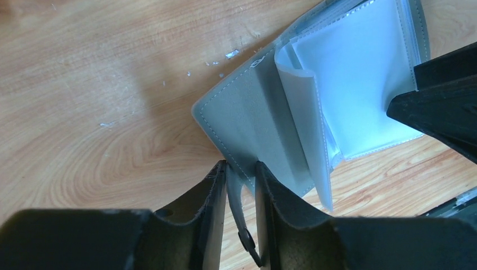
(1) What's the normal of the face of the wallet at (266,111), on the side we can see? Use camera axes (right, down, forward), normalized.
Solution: x=0.21, y=0.30, z=-0.93
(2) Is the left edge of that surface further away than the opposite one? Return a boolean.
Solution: false
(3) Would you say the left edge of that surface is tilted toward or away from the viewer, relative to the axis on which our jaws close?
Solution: toward the viewer
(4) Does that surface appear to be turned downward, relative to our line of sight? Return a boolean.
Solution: true
